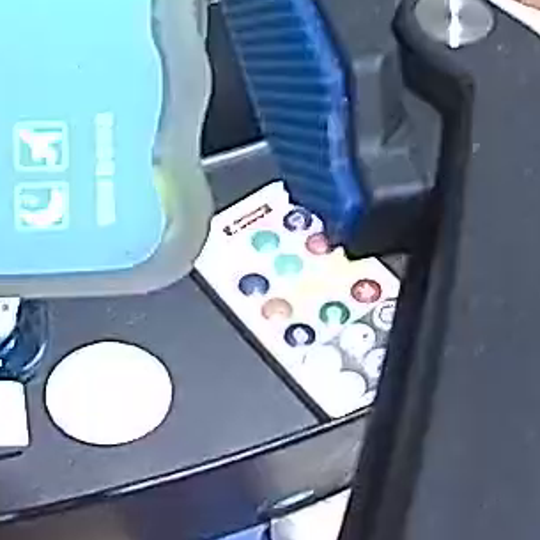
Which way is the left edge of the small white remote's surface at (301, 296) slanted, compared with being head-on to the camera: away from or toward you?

toward me

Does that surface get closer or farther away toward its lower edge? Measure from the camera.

closer

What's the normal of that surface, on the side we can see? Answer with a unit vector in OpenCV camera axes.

[0.13, -0.50, -0.86]

